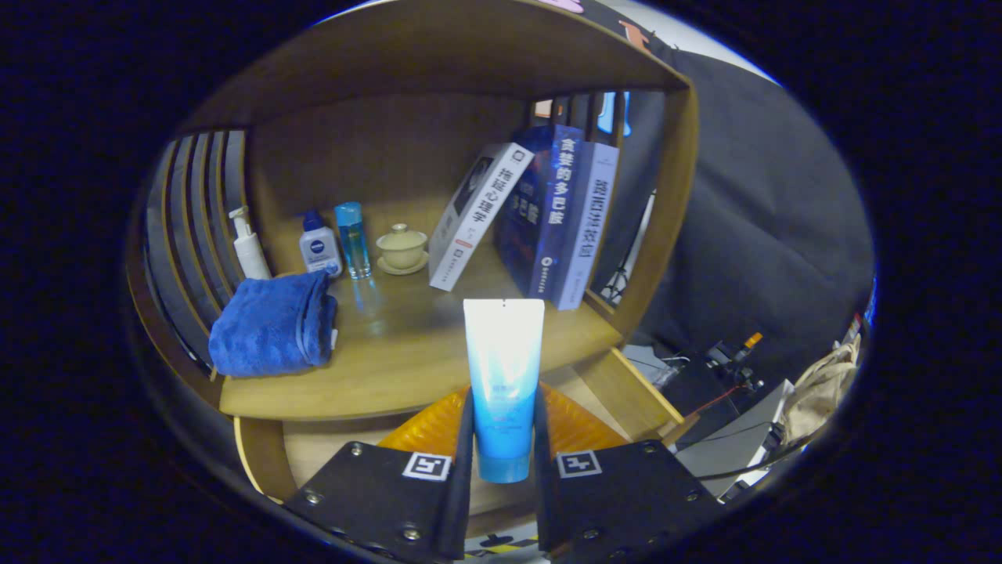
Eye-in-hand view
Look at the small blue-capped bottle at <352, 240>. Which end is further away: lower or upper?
The lower end.
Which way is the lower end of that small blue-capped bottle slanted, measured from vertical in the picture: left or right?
Right.
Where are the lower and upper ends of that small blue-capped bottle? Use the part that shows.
<362, 278> and <346, 202>
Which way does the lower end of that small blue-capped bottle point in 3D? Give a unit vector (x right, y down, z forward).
x=-0.08, y=0.82, z=0.57
